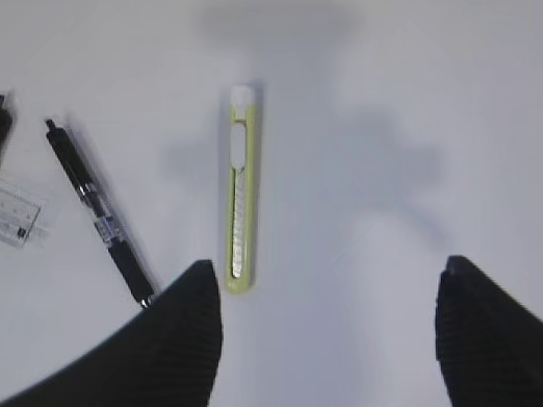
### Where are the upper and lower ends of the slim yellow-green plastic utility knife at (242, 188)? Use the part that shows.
(243, 85) and (240, 293)

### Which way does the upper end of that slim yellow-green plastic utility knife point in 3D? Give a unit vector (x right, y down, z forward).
[0.01, -1.00, -0.04]

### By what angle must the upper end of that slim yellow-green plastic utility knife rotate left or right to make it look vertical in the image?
Turn it 1 deg left

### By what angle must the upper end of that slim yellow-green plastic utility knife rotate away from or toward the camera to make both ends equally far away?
Turn it 1 deg away from the camera

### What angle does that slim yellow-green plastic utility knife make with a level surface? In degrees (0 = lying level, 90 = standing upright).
5 deg

